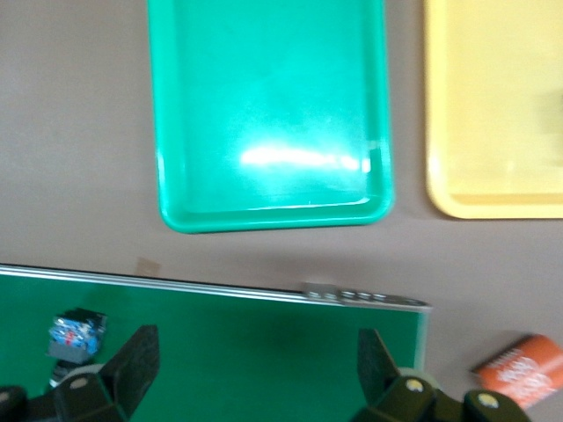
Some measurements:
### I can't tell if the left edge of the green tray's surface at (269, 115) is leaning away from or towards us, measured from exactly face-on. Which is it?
Away.

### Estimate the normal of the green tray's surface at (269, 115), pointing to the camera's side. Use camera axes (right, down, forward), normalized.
x=-0.11, y=0.01, z=-0.99

